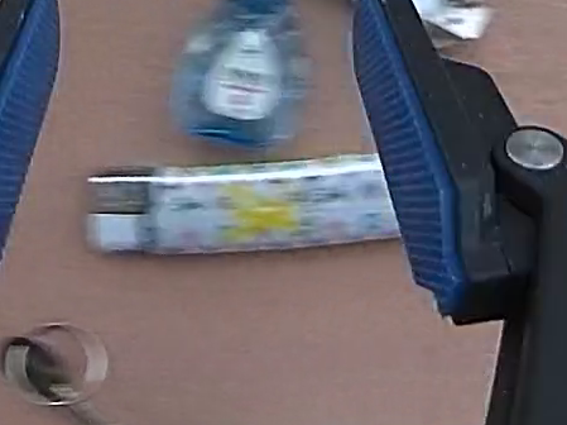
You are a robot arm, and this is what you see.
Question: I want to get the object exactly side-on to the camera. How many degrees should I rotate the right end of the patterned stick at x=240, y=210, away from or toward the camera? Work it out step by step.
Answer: Ends: right x=395, y=195; left x=85, y=214
Axis, left to right (right, down, forward): x=0.99, y=-0.07, z=-0.07
Result: turn it 7 deg away from the camera

